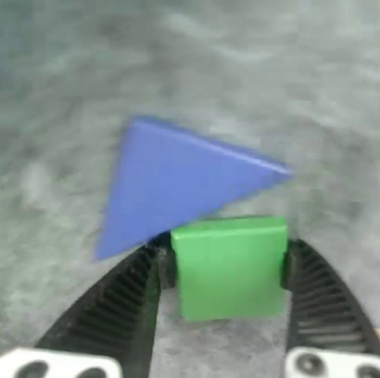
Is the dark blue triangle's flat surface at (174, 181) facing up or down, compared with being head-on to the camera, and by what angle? 24° down.
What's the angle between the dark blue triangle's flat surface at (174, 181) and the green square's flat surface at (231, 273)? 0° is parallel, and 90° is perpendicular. 4°.
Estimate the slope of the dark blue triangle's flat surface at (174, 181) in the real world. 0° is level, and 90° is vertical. 3°.
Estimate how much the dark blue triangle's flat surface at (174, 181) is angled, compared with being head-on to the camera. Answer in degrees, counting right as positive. -5
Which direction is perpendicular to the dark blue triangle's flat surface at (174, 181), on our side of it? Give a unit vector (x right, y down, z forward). [-0.05, 0.42, -0.91]
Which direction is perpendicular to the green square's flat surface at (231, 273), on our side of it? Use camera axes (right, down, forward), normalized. [-0.01, 0.47, -0.88]
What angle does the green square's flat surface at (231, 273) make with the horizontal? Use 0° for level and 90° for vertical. 2°.
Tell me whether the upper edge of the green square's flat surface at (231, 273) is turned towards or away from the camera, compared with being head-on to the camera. Towards the camera.
